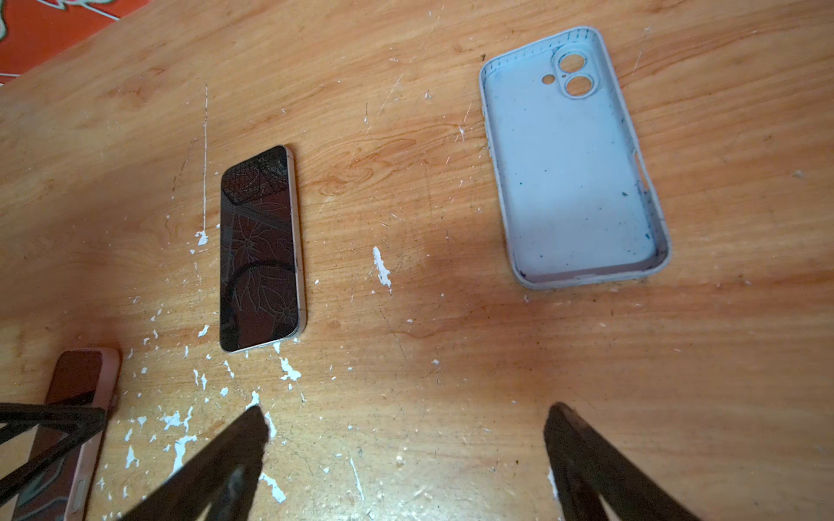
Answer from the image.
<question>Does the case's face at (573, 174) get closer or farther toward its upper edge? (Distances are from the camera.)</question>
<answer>farther</answer>
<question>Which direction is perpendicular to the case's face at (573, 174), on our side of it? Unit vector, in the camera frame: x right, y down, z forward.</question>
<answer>[-0.28, -0.24, -0.93]</answer>
